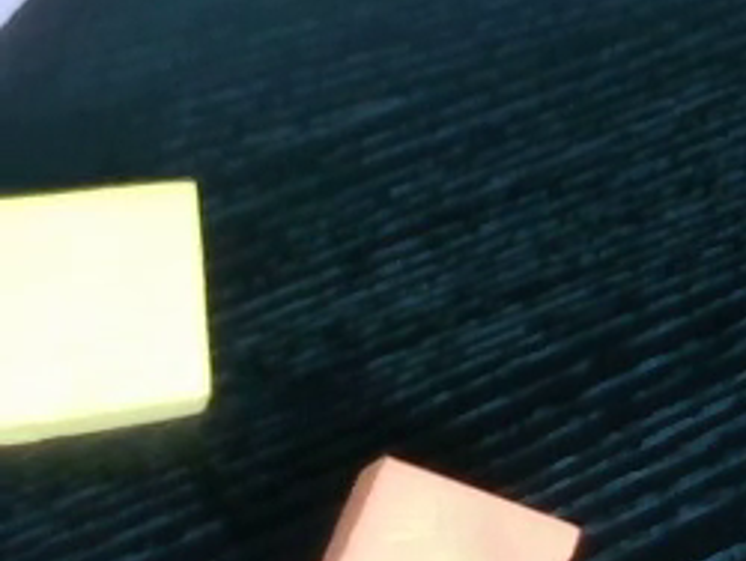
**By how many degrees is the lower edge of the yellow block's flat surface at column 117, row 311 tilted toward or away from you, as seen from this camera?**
Toward by 5 deg

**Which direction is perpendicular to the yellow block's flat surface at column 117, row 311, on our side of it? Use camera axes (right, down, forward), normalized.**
[0.07, -0.09, -0.99]

